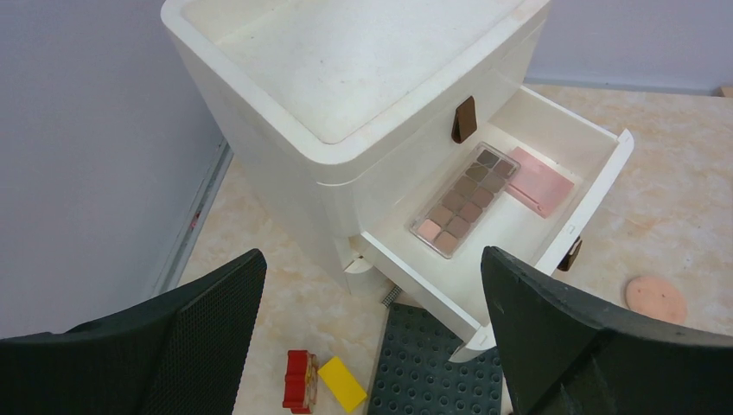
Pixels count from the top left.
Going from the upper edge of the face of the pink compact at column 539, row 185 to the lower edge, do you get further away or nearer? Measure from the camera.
nearer
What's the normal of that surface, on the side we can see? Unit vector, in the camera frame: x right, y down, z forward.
[-0.05, -0.46, -0.89]
